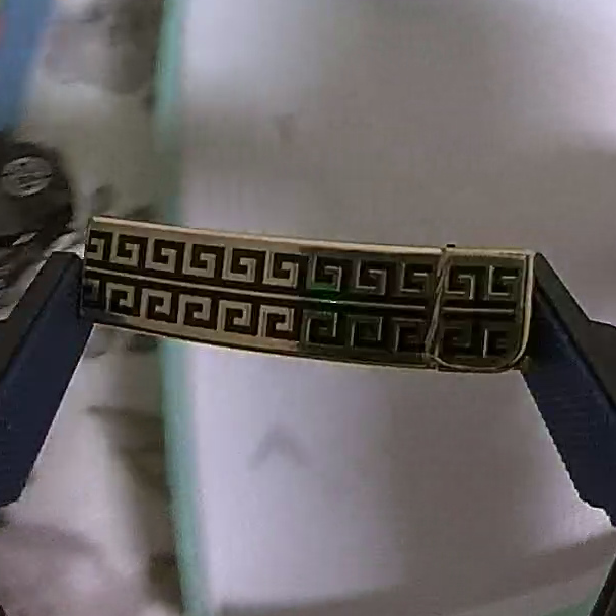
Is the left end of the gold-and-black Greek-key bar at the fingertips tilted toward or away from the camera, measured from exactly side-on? away from the camera
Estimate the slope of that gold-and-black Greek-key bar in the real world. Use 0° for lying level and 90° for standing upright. 17 degrees
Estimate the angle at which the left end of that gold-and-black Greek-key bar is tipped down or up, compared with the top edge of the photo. 7 degrees up
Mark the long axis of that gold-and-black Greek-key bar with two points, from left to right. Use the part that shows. [82, 265] and [530, 316]
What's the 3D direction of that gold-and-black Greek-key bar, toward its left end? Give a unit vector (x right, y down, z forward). [-0.98, -0.12, 0.15]
